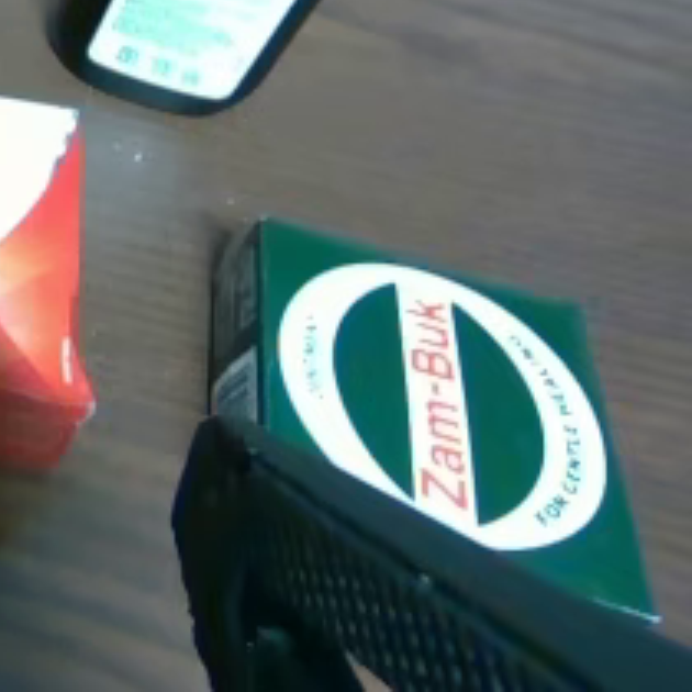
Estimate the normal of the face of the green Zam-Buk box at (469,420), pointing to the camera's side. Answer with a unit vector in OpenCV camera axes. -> [0.47, -0.47, -0.75]
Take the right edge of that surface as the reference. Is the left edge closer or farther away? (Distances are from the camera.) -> closer
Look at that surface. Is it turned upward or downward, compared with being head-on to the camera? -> upward
